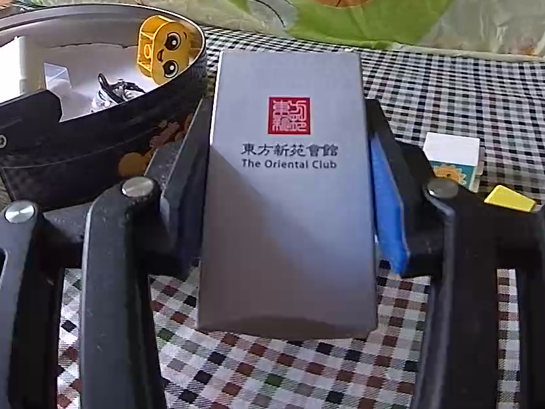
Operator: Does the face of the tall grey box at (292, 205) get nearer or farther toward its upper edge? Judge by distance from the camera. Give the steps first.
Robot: Normal (right, down, forward): [-0.06, -0.18, -0.98]
Result: Farther
